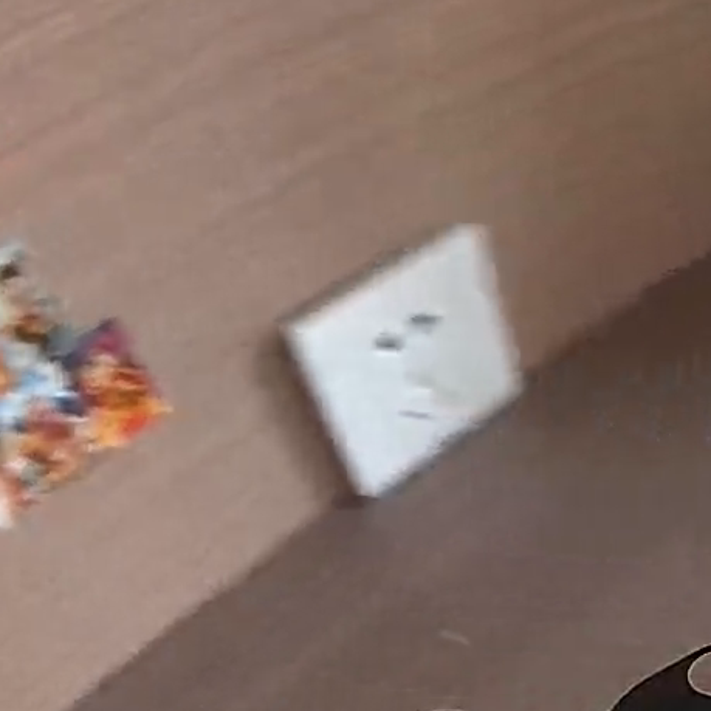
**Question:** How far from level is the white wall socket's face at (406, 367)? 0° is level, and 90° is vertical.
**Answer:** 88 degrees

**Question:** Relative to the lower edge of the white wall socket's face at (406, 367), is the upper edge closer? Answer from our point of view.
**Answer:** yes

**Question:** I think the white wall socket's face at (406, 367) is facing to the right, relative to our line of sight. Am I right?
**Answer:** yes

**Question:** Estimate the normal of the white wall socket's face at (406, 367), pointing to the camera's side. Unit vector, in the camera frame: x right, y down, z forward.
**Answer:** [0.43, 0.39, -0.81]

